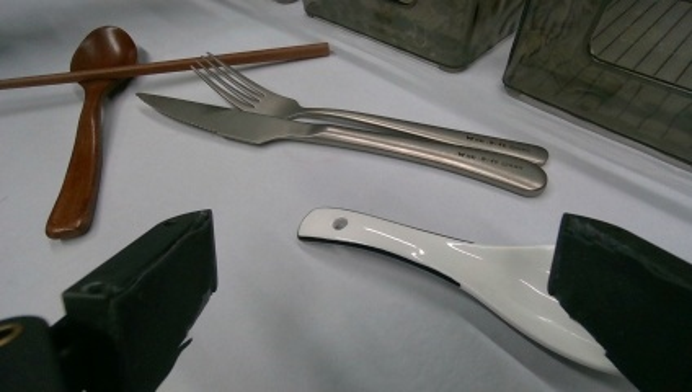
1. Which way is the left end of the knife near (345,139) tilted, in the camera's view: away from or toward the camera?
away
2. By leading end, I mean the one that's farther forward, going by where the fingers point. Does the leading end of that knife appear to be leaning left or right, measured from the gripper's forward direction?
left
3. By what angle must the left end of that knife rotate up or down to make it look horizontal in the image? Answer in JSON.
{"turn": "down", "degrees": 10}
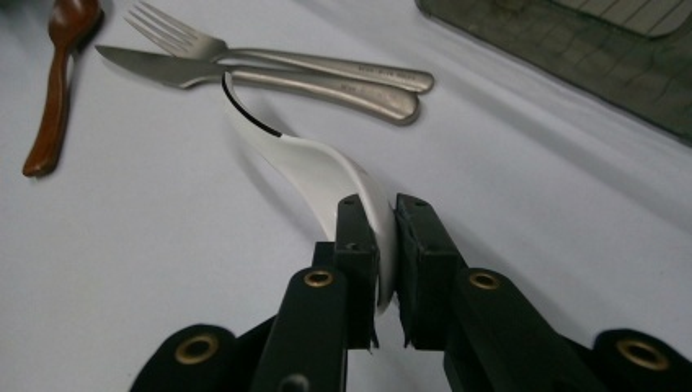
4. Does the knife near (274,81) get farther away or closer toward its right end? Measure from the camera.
closer
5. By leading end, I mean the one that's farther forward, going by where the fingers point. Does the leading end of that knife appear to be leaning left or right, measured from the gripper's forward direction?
left
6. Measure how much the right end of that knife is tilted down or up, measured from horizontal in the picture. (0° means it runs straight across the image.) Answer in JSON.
{"direction": "down", "degrees": 8}
